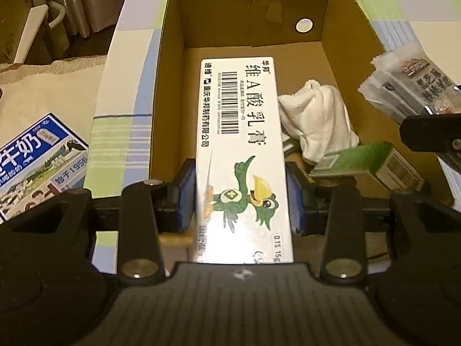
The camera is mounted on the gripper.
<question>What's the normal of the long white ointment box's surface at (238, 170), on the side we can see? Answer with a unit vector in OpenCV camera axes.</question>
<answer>x=-0.05, y=-0.41, z=-0.91</answer>
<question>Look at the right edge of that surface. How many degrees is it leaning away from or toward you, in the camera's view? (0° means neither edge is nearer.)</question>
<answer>2° toward</answer>
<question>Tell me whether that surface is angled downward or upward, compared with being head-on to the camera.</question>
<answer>up</answer>
